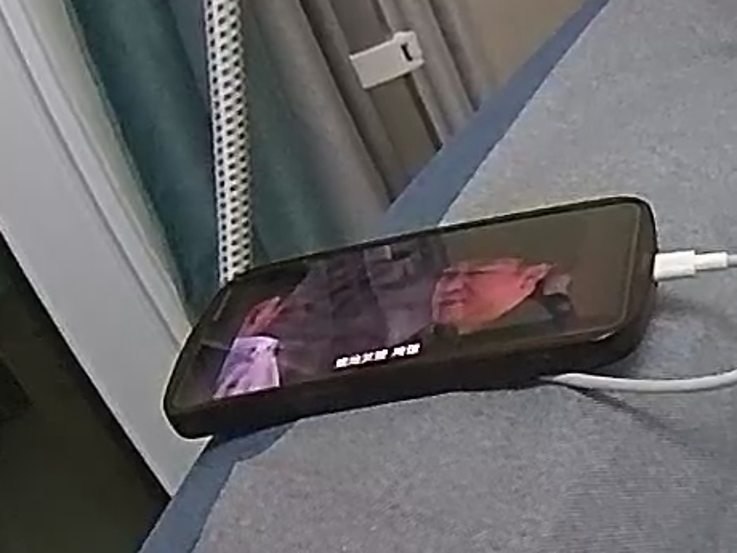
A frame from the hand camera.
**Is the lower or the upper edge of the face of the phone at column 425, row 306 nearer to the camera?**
The lower edge

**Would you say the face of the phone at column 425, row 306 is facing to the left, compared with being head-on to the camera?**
Yes

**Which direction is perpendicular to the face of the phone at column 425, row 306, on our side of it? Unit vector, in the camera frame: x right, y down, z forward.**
x=-0.33, y=-0.80, z=-0.50

